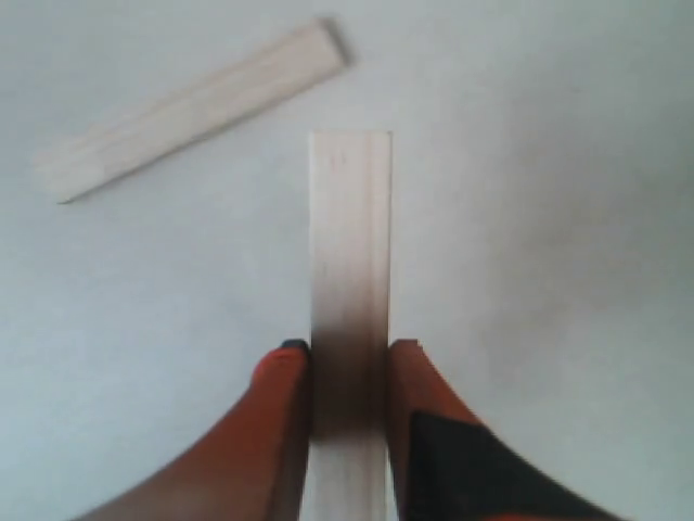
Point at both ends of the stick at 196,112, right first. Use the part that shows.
336,44 and 43,185
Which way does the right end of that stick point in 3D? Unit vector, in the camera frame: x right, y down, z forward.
(0.90, -0.43, -0.03)
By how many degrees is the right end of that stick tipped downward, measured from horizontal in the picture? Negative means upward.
-26
